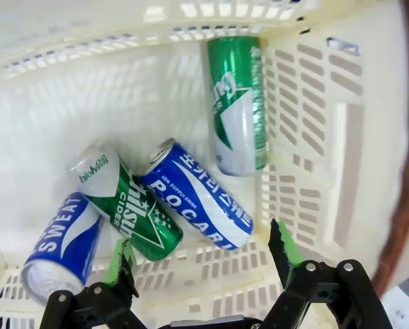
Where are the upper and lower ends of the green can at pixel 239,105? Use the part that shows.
232,35 and 242,175
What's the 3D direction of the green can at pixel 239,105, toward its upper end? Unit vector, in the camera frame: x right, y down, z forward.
x=-0.08, y=-0.96, z=-0.29
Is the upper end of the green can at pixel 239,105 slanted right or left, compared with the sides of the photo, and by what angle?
Left by 4 degrees.
